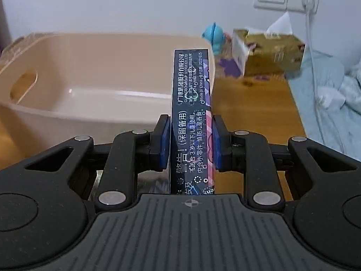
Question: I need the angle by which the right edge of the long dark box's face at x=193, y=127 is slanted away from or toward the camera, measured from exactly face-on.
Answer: 5 deg toward

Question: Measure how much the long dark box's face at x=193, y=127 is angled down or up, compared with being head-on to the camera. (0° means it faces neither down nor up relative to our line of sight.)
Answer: 32 deg up

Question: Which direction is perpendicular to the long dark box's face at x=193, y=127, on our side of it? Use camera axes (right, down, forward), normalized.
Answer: x=-0.12, y=-0.50, z=-0.86

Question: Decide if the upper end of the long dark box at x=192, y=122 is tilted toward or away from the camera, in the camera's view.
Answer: away

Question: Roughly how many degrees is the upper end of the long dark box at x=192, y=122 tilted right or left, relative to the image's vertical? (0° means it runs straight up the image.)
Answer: 1 deg right

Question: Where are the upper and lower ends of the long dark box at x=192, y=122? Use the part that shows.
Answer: x=193, y=48 and x=191, y=194

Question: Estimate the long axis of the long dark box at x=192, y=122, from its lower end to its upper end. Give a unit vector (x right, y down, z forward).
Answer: x=0.04, y=-0.86, z=0.50

